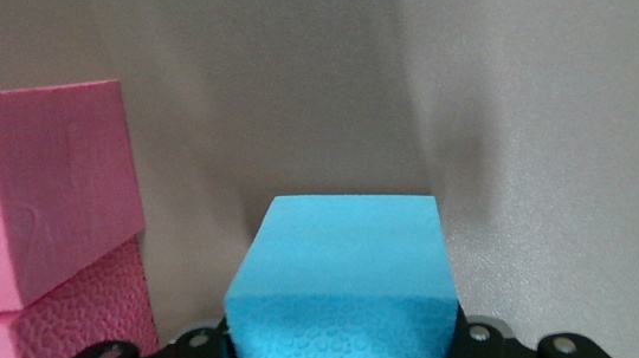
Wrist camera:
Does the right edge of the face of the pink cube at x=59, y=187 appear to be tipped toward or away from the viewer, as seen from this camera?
away
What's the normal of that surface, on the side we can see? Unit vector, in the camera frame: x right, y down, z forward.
[0.98, -0.05, -0.20]
